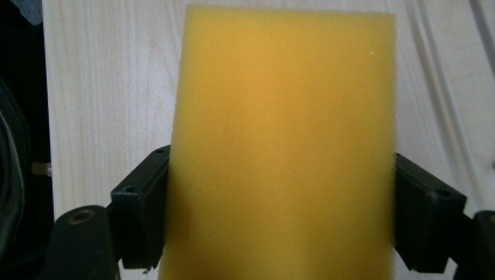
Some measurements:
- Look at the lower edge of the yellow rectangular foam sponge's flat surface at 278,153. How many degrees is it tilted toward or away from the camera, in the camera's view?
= toward by 2 deg
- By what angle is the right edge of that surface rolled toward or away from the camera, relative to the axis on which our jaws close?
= toward by 2 deg
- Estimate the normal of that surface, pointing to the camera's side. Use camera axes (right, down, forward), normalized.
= (-0.02, -0.09, -1.00)
